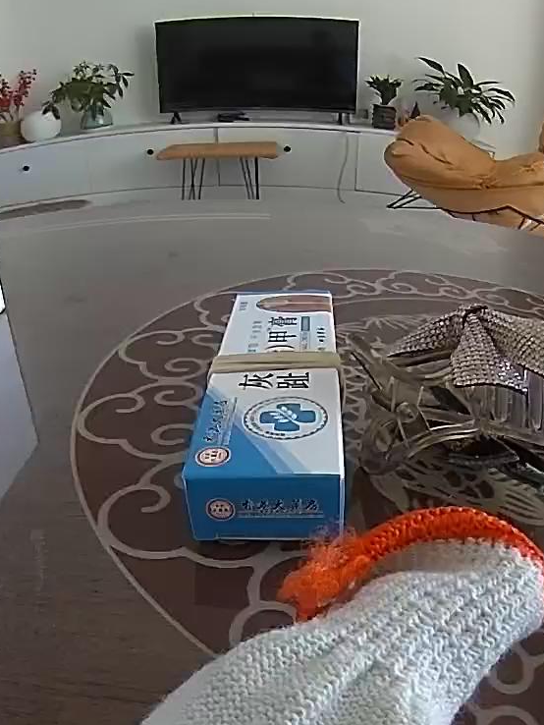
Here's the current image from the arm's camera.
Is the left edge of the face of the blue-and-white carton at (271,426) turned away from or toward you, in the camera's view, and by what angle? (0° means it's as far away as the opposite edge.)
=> Away from me by 6 deg.
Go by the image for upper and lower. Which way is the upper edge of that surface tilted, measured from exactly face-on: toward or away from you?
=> Away from me.
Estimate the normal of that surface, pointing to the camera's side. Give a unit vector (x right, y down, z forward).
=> x=-0.06, y=-0.90, z=-0.43
